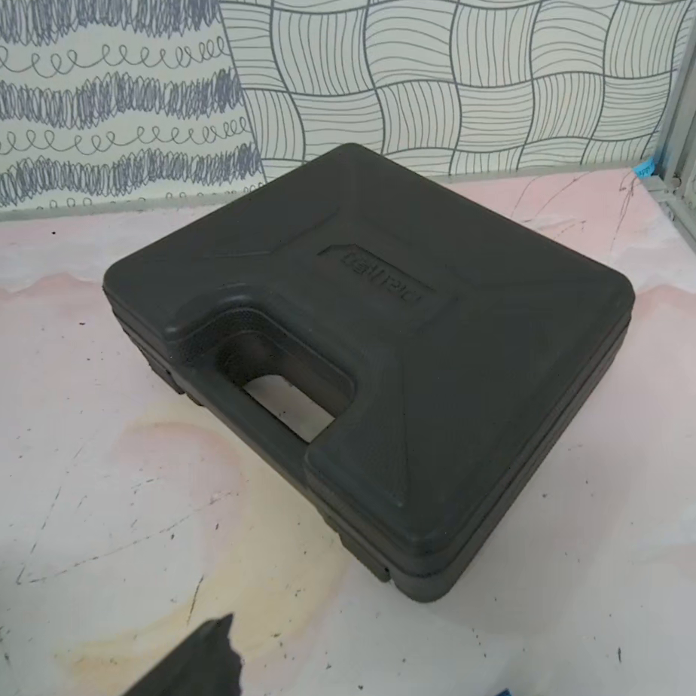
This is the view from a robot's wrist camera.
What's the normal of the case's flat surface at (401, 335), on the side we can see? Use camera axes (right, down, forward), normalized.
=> x=-0.13, y=-0.67, z=-0.73
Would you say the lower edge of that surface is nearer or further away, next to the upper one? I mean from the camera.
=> Nearer.
